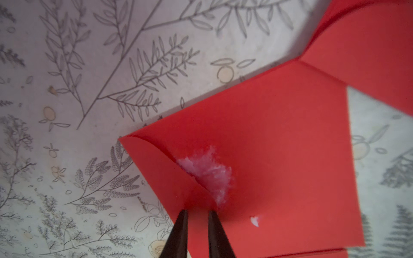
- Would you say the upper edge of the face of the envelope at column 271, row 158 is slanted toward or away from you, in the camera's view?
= toward me
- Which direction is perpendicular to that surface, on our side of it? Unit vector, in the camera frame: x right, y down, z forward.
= x=-0.09, y=0.29, z=-0.95
